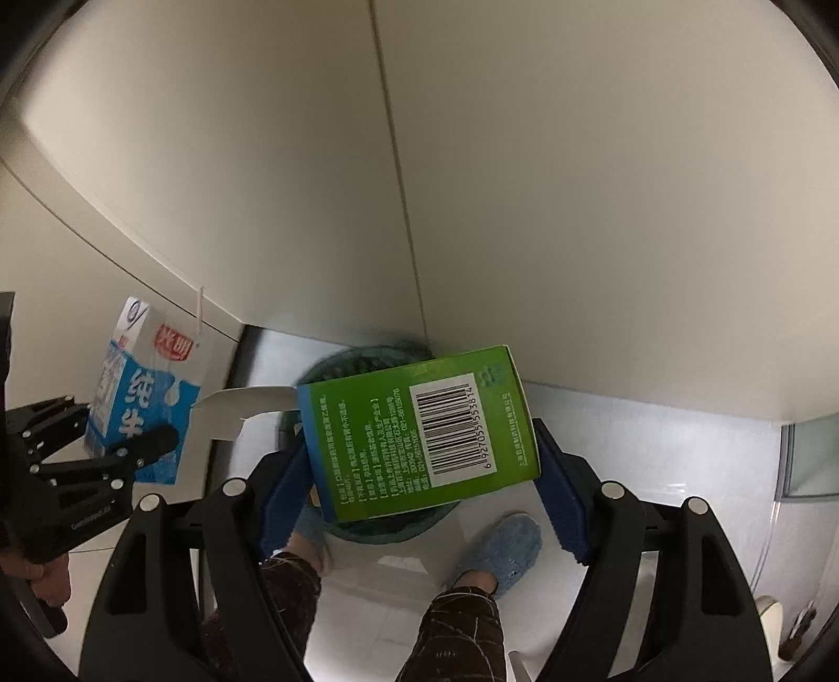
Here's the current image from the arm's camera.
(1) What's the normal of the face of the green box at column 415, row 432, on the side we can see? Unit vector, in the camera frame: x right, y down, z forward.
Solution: [-0.02, -0.29, -0.96]
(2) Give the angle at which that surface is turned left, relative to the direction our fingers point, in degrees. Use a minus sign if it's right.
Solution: 0
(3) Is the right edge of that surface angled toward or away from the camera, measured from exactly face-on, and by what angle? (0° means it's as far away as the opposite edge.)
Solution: 2° toward
